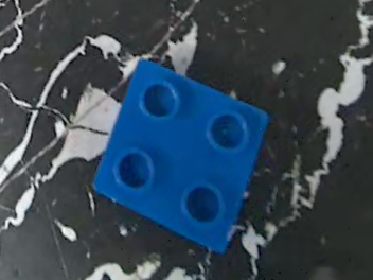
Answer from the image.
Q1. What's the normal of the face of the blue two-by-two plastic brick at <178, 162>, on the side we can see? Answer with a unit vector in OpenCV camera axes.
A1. (0.07, -0.05, -1.00)

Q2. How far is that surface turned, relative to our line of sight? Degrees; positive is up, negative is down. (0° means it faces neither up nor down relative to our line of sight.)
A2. 2

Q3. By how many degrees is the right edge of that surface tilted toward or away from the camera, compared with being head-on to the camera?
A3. 3 deg away.

